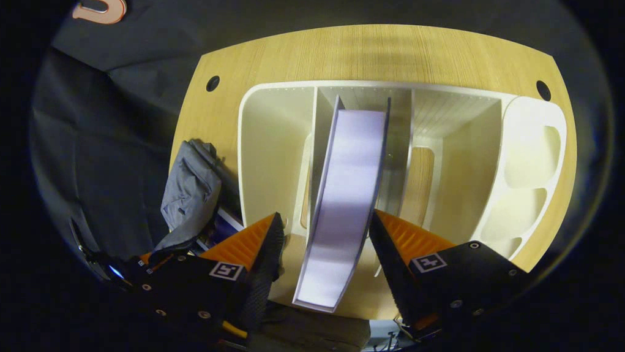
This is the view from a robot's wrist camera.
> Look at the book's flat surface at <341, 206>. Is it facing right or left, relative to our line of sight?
Left.
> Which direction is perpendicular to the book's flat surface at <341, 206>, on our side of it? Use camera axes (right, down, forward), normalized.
[-0.29, 0.01, -0.96]
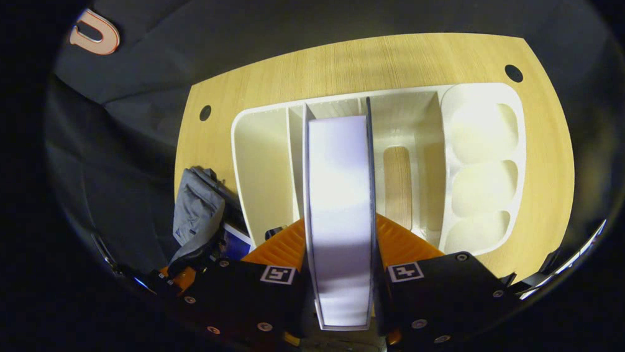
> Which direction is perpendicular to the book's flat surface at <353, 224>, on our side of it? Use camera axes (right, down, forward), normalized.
[-0.17, -0.05, -0.98]
